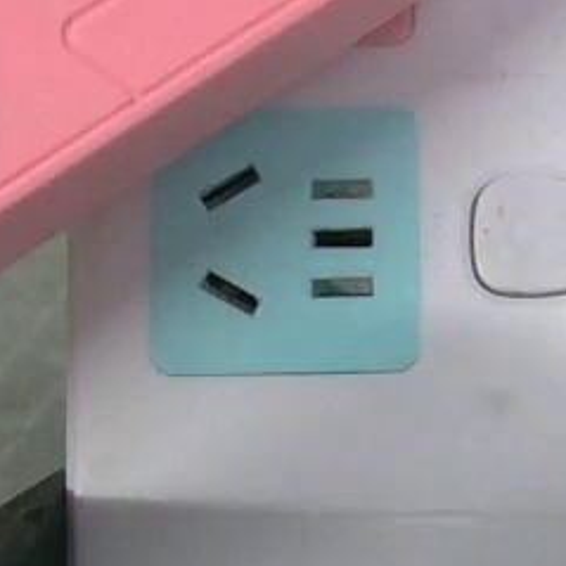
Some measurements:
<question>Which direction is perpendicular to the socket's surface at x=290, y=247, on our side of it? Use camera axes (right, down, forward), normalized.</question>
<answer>[-0.07, -0.15, -0.99]</answer>
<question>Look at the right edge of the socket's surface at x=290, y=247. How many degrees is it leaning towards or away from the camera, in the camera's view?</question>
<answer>Towards by 4 degrees</answer>
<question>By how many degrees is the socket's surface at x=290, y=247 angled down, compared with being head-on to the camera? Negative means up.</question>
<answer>-11</answer>
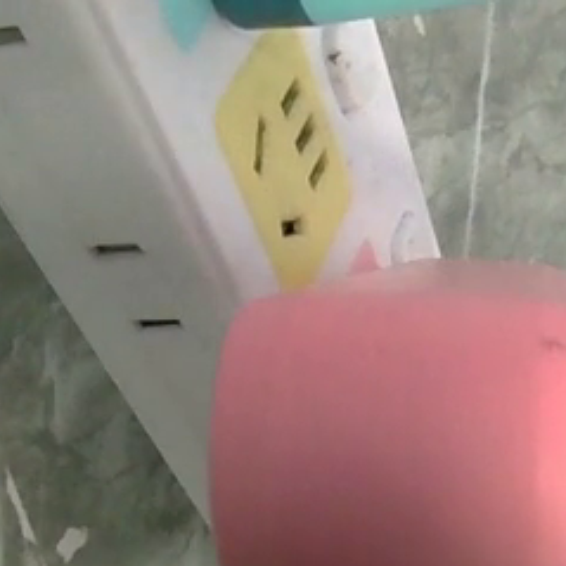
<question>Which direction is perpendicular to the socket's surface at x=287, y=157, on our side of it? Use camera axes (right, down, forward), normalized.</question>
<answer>[0.74, 0.06, -0.67]</answer>
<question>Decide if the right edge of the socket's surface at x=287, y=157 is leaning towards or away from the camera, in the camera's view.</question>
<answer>Away</answer>
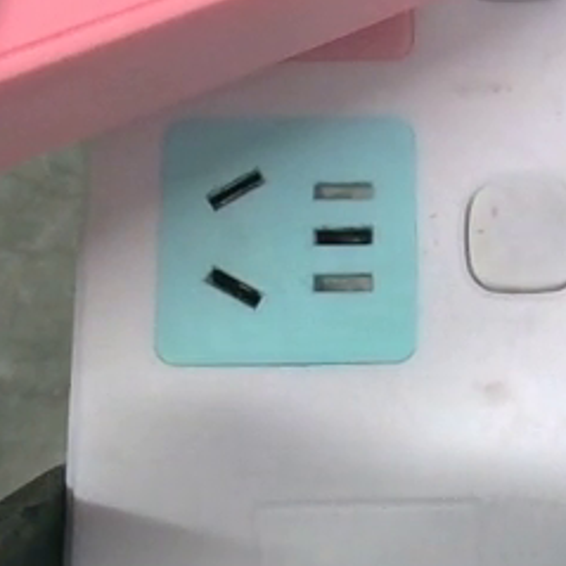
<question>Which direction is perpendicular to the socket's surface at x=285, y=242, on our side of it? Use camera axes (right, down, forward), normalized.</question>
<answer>[-0.12, -0.25, -0.96]</answer>
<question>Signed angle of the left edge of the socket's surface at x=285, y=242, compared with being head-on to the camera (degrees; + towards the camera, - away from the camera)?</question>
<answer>-7</answer>
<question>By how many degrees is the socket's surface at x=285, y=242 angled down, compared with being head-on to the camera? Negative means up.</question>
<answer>-17</answer>
